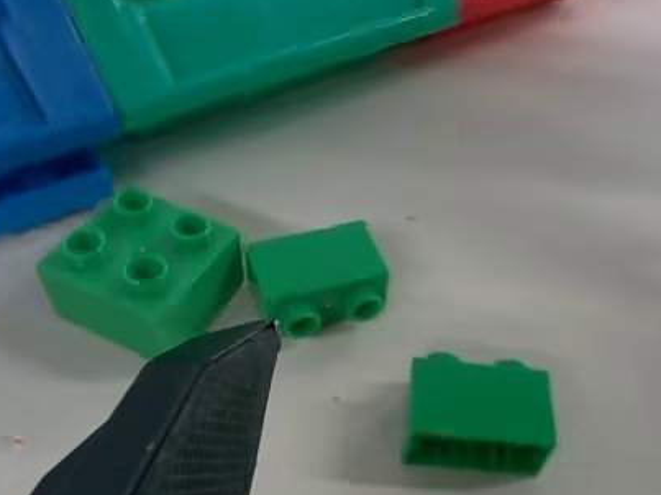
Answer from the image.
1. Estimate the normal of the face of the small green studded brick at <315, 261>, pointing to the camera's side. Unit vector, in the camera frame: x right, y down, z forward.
(-0.02, -0.70, -0.71)
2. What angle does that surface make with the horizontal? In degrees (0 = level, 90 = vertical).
0 degrees.
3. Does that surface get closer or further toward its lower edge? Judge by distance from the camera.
Closer.
